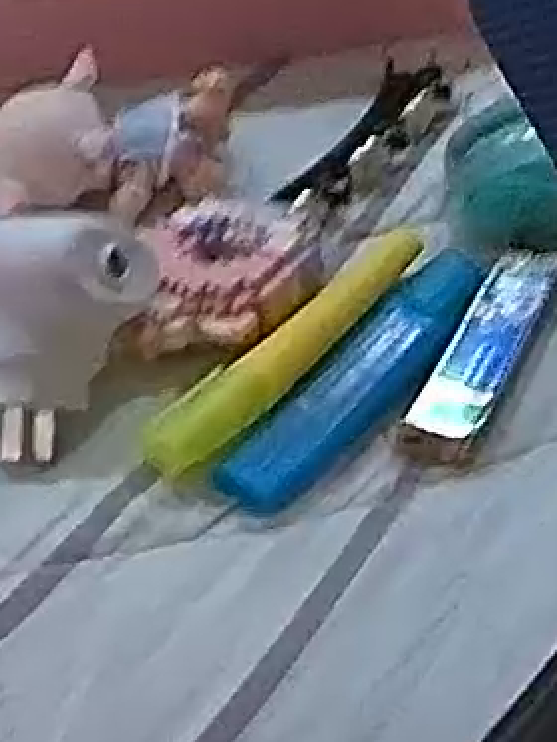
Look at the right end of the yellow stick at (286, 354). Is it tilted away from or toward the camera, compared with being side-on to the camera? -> Away
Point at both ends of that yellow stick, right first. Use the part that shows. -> (415, 230) and (149, 469)
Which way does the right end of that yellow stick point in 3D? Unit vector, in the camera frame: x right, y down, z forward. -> [0.62, -0.60, 0.51]
